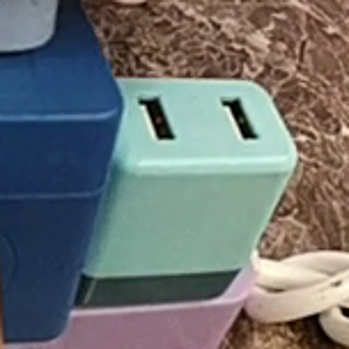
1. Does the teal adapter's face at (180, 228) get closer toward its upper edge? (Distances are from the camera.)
Yes.
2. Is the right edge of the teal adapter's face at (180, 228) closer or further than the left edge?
Further.
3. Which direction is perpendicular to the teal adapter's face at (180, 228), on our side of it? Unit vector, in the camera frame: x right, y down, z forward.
(0.28, 0.71, -0.65)
